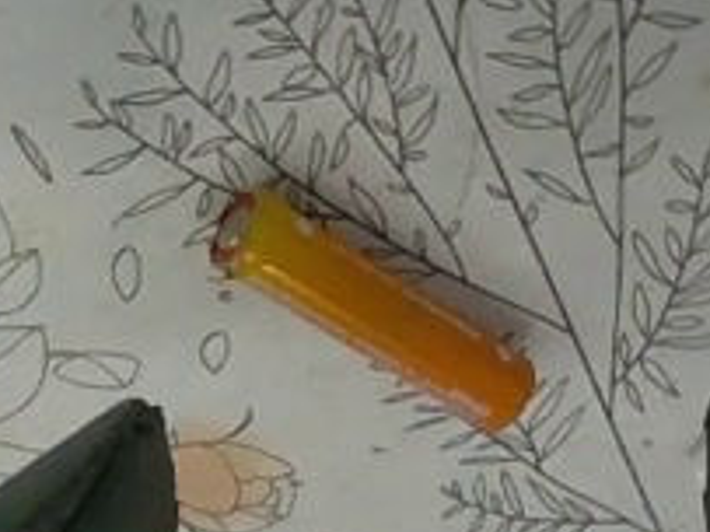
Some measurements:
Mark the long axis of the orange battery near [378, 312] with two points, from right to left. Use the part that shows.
[526, 406] and [230, 217]

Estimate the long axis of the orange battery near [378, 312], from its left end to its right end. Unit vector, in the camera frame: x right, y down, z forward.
[0.77, 0.50, 0.41]

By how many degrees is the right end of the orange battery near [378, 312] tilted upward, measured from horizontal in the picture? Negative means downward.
-33

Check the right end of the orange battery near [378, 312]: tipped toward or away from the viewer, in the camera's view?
away

